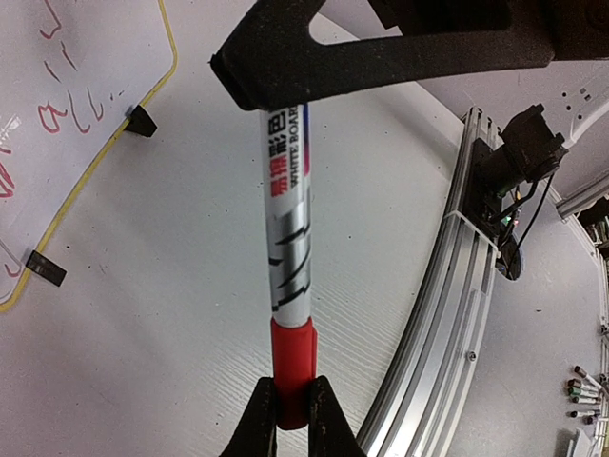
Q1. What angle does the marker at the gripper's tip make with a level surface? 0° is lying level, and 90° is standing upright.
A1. 43°.

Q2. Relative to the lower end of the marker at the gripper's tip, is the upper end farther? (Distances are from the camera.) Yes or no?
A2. No.

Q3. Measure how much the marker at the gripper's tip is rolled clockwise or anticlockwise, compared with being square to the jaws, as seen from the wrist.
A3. Anticlockwise by 1°.

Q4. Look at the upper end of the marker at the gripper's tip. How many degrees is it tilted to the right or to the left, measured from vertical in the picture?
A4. Left by 2°.

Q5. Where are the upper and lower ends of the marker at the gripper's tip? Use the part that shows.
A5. <285, 105> and <294, 428>

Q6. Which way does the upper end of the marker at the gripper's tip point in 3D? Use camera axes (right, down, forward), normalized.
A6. x=-0.01, y=-0.94, z=-0.35

